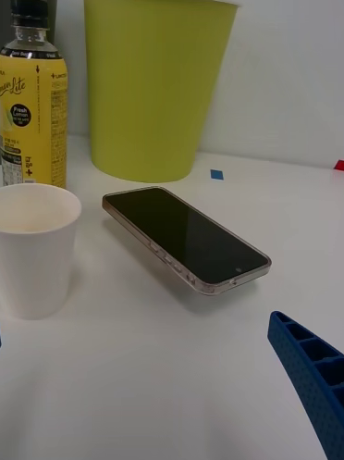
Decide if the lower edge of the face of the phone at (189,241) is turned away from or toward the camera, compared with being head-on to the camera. Toward.
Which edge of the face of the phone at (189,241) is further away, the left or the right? Right.
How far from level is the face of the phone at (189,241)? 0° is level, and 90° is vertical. 0 degrees.
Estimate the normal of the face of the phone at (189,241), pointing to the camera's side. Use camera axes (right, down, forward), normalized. (0.16, -0.85, -0.50)
